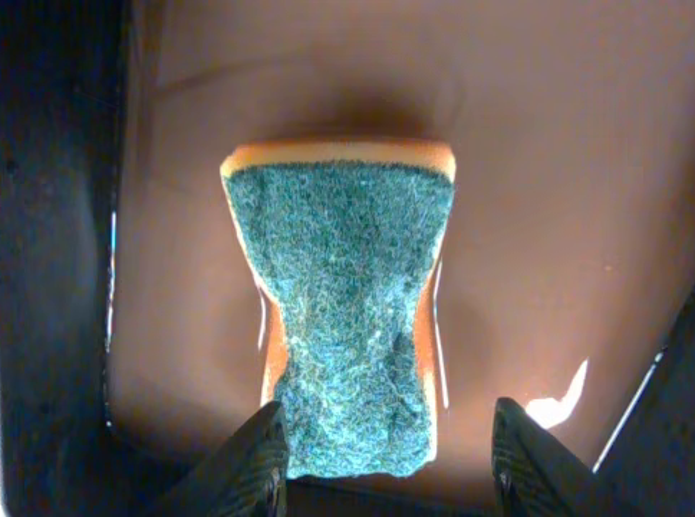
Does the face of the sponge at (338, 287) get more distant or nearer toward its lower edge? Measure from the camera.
More distant

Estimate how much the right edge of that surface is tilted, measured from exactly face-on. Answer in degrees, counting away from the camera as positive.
-4

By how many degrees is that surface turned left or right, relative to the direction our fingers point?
Right by 2°

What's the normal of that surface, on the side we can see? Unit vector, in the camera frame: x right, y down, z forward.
x=-0.05, y=0.36, z=-0.93

